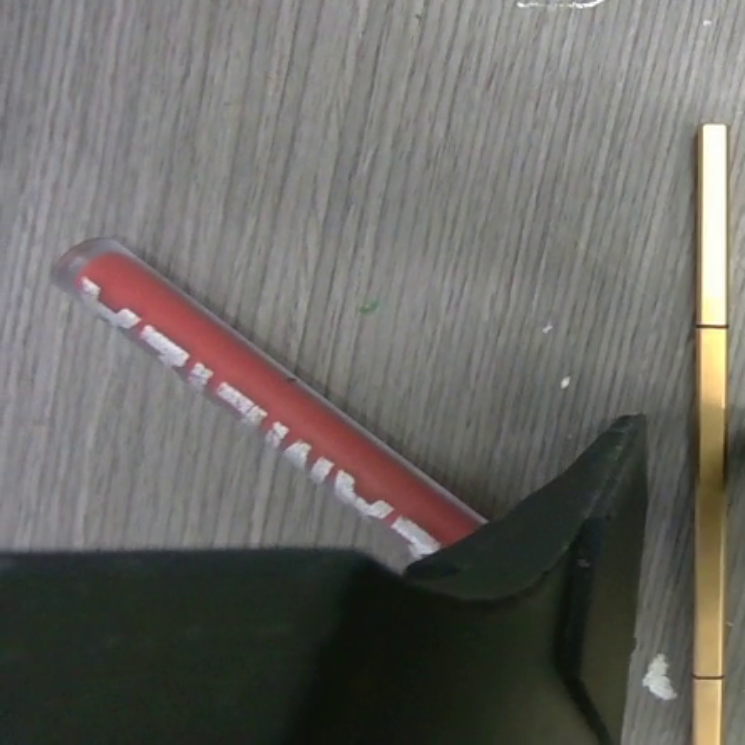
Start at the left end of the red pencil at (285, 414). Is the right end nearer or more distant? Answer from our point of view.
nearer
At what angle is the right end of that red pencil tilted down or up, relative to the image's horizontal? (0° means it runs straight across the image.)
down by 37 deg
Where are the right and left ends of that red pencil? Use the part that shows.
(462, 549) and (70, 250)
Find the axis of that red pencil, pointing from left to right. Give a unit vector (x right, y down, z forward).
[0.74, 0.63, -0.25]
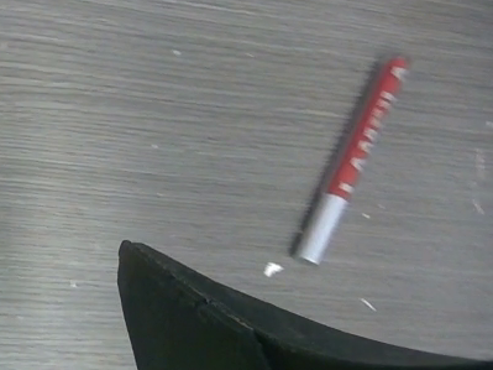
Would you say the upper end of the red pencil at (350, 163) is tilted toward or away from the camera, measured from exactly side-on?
away
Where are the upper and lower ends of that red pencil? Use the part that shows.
(398, 56) and (305, 260)
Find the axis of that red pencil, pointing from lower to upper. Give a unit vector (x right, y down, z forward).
[0.37, -0.87, 0.32]
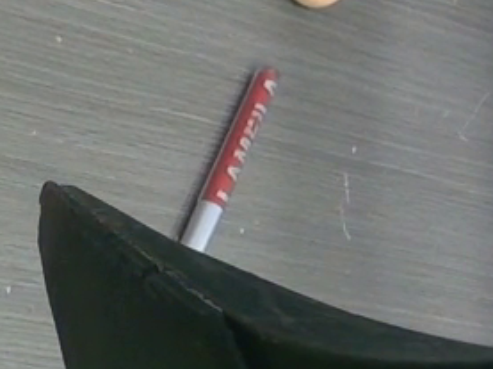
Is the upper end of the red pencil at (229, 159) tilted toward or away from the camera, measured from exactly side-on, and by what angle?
away by 29 deg
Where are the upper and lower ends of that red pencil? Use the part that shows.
(269, 67) and (190, 248)
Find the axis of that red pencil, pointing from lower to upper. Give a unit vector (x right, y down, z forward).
[0.33, -0.82, 0.46]
